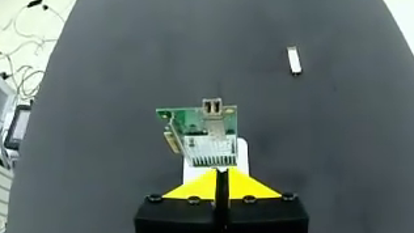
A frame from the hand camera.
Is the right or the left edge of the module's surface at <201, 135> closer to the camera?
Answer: Right
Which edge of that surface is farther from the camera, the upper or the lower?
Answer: Lower
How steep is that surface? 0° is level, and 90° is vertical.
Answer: 86°
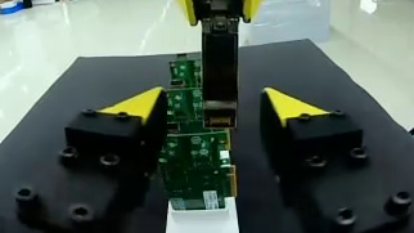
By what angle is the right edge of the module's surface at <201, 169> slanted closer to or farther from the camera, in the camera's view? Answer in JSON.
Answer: {"direction": "farther", "degrees": 2}
